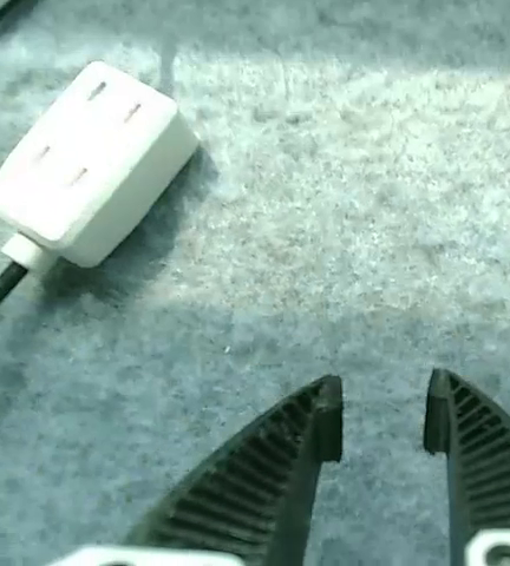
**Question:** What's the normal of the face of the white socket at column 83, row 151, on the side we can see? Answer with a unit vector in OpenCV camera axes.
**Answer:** x=-0.24, y=-0.26, z=-0.94

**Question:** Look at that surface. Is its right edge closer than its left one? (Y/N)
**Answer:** Y

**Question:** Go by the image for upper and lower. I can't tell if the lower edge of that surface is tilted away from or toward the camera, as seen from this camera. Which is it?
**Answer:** Toward

